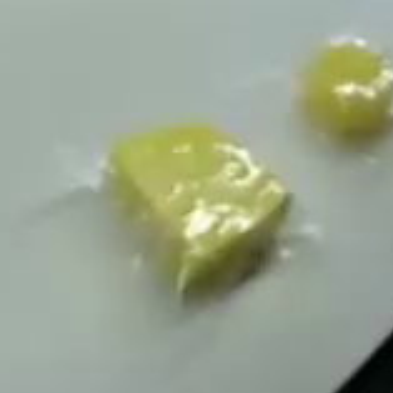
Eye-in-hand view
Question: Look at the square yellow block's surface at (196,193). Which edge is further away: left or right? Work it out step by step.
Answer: Normal (right, down, forward): x=0.23, y=-0.60, z=-0.77
Result: The right edge.

